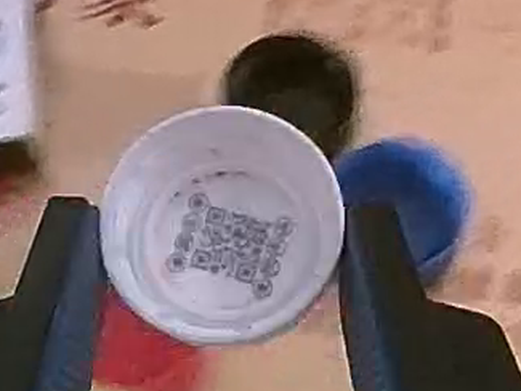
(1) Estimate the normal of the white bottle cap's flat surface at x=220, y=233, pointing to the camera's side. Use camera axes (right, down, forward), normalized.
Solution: x=-0.08, y=-0.37, z=-0.93
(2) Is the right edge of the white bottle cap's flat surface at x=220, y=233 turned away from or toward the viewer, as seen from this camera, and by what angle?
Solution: toward by 7°
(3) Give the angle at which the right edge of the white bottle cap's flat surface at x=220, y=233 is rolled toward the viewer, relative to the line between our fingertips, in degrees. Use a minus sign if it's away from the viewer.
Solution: 6
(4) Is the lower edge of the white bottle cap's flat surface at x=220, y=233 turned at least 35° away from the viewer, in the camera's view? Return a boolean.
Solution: false
